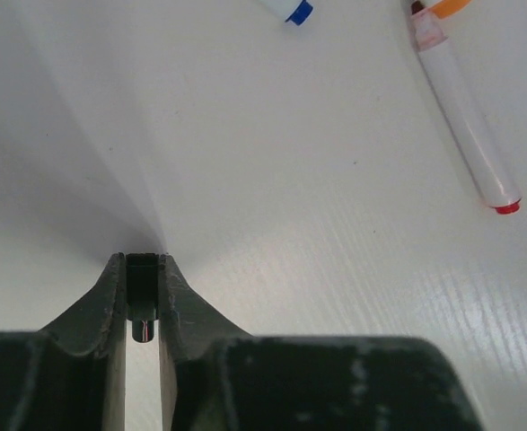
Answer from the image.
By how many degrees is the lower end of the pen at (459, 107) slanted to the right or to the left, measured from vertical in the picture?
24 degrees to the right
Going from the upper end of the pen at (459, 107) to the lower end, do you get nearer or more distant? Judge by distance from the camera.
more distant
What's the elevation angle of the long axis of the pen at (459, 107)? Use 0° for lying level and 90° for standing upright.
0 degrees
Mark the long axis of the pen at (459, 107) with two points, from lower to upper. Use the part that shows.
(506, 214) and (413, 2)
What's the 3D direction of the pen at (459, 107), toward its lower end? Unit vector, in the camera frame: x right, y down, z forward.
[0.48, 0.78, 0.40]
